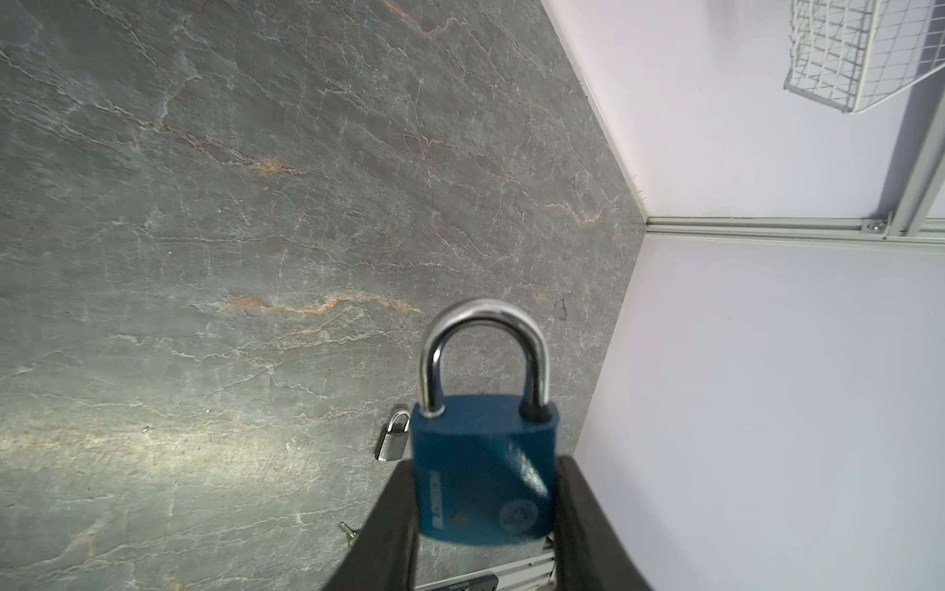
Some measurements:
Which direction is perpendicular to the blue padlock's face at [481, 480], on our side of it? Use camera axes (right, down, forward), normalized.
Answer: [-0.05, 0.29, -0.96]
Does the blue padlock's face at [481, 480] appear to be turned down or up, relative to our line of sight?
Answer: Down
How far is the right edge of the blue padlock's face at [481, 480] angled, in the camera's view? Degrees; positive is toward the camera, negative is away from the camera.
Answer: 2
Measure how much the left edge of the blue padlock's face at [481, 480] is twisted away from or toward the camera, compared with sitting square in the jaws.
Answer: Away by 3 deg
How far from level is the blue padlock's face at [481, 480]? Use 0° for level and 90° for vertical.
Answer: 45 deg
